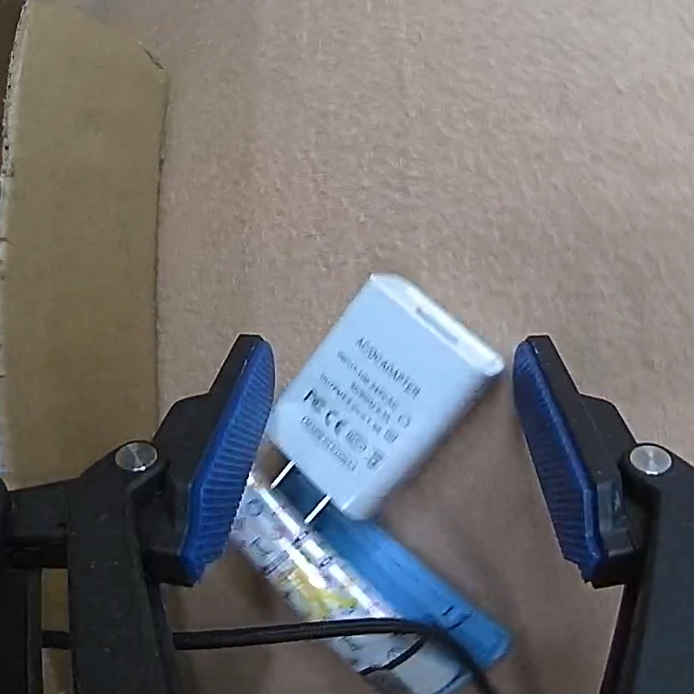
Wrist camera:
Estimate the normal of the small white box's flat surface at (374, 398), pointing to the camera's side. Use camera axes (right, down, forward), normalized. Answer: (-0.47, 0.06, -0.88)
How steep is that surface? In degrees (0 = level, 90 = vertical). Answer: 1°
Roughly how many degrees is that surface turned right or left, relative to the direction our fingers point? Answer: Left by 26°
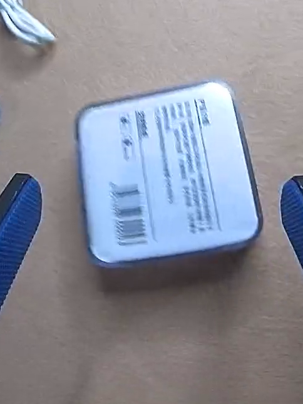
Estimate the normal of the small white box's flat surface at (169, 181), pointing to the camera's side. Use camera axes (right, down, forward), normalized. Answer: (-0.19, -0.11, -0.98)
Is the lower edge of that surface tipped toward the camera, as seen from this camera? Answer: Yes
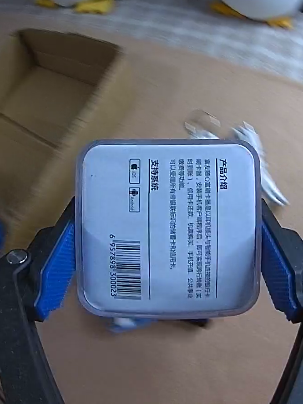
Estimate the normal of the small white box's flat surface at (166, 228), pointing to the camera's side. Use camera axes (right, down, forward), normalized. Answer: (-0.08, 0.00, -1.00)
